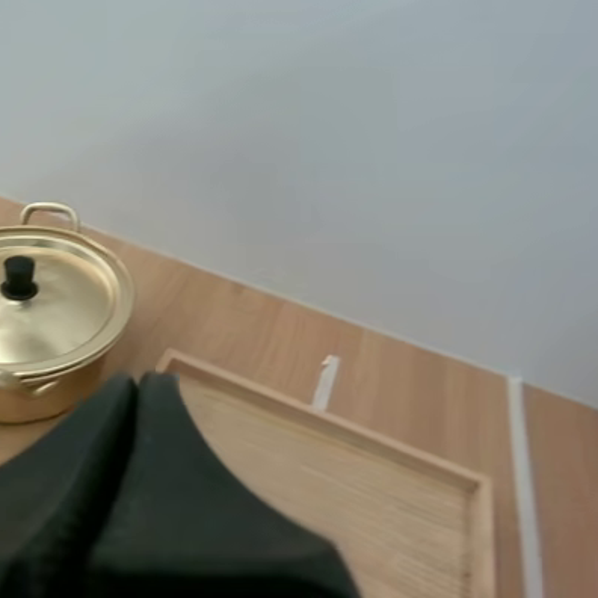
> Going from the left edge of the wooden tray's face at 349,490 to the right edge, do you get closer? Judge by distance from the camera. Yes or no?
No.
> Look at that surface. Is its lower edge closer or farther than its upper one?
Closer.
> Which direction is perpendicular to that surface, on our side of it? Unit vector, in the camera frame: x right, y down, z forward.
[0.23, -0.76, -0.60]
